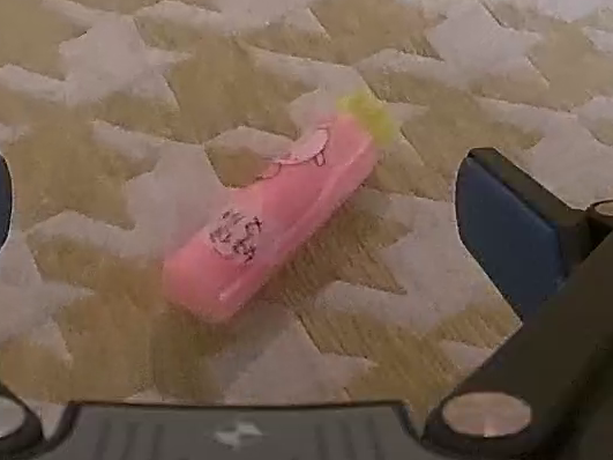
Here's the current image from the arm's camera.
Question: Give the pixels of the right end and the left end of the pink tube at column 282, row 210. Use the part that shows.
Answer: column 384, row 109 and column 178, row 309

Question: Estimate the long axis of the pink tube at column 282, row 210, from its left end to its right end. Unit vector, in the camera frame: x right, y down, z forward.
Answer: x=0.63, y=-0.65, z=0.43

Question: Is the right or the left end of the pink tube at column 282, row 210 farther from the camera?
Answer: right

